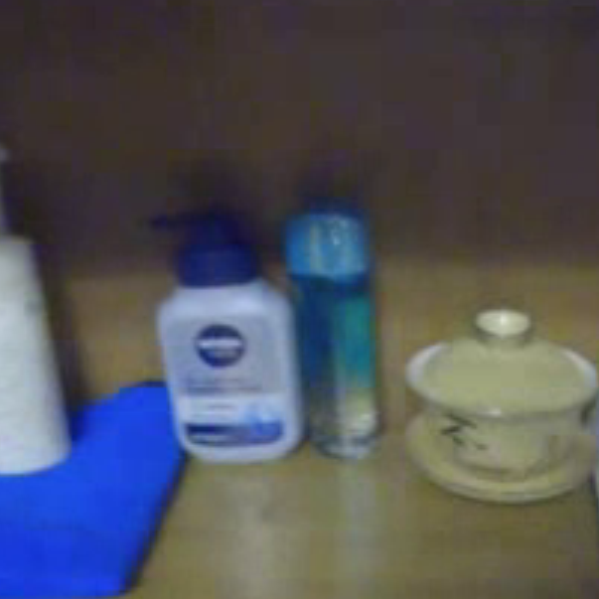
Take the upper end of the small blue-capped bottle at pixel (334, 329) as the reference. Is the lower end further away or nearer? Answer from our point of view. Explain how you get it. Ends: lower (345, 458); upper (320, 201)
Axis, upper to lower (right, down, forward): x=0.09, y=0.91, z=0.40
Result: Further away
